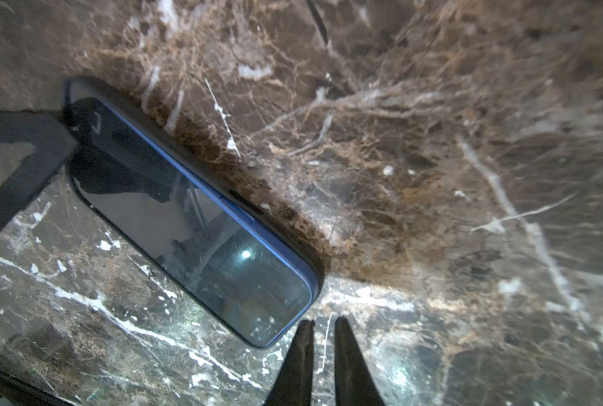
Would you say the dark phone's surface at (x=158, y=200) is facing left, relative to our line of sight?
Yes.

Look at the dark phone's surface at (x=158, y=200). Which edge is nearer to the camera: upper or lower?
Upper.

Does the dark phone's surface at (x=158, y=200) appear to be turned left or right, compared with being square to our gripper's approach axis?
Left.

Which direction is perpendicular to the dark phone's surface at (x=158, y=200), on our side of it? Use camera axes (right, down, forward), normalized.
[-0.36, 0.39, -0.85]

